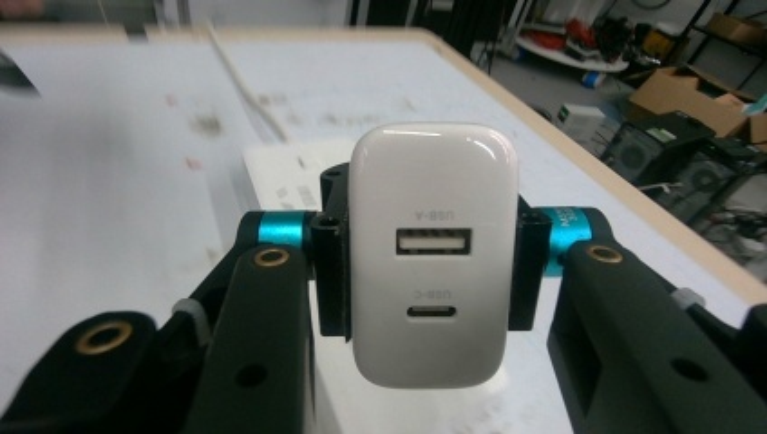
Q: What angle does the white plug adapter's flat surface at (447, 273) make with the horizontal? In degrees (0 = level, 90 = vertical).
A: 59 degrees
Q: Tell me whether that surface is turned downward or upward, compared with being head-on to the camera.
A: Downward
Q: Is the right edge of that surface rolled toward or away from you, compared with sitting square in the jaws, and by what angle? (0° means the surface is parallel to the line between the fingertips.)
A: 2 degrees toward me
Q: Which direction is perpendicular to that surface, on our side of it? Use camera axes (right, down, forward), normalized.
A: [-0.03, 0.21, -0.98]
